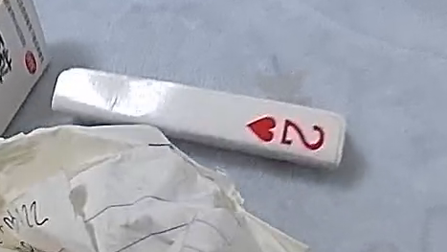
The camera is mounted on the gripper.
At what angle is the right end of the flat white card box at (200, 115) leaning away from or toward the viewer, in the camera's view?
Toward the viewer by 14 deg.
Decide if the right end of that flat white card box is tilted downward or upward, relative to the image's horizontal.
Downward.
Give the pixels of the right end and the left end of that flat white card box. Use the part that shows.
(344, 148) and (54, 85)
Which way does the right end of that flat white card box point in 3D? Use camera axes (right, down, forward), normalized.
x=0.96, y=0.21, z=-0.19
